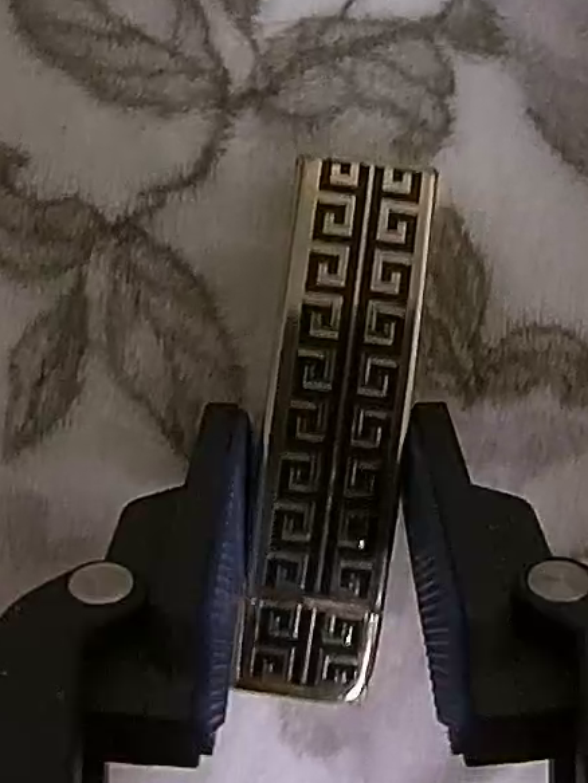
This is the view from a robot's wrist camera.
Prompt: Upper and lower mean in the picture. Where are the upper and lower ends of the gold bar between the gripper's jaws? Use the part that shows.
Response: 372,162 and 299,697

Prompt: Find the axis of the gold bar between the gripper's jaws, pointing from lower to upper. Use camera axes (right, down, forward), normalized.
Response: x=0.13, y=-0.99, z=-0.08

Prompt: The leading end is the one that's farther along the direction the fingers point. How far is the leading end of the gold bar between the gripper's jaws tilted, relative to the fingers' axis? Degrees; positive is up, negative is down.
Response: 67

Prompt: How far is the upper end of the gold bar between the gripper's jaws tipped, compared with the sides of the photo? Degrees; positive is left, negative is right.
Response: -8

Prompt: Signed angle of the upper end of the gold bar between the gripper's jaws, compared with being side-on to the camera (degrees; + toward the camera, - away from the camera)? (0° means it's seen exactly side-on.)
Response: 7

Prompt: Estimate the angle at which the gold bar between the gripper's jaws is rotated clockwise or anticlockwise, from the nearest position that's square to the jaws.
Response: 8 degrees clockwise

